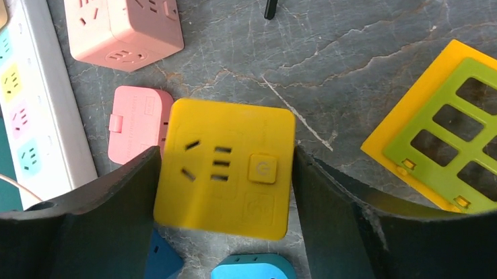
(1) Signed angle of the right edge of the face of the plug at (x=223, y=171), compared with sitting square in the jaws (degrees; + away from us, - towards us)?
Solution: -3
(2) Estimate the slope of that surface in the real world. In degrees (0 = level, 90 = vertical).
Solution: 27°.
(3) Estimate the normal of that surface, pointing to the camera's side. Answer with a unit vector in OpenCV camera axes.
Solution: (0.01, -0.18, -0.98)
